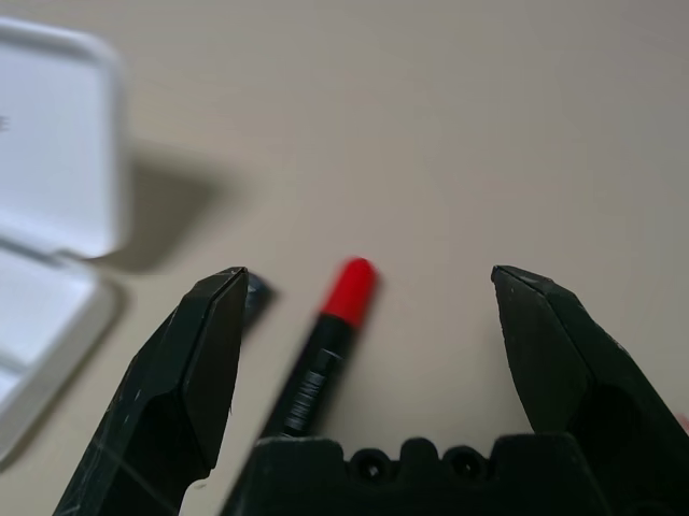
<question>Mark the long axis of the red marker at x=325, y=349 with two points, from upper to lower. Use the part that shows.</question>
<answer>x=369, y=261 and x=278, y=445</answer>
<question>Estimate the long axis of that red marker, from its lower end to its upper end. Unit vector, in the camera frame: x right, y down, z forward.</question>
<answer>(0.41, -0.77, 0.50)</answer>
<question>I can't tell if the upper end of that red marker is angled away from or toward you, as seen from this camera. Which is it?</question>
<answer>Away</answer>
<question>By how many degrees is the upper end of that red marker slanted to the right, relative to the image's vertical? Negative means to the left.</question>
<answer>26</answer>
